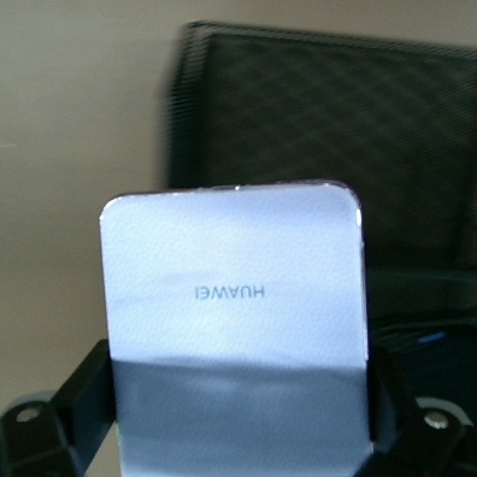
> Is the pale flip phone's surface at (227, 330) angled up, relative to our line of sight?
No
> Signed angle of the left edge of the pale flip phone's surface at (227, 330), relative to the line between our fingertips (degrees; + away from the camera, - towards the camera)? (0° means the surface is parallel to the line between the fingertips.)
5
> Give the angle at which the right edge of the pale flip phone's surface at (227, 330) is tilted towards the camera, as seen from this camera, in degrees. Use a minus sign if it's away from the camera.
11
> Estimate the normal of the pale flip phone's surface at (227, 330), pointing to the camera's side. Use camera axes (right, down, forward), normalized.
[-0.16, 0.15, -0.98]
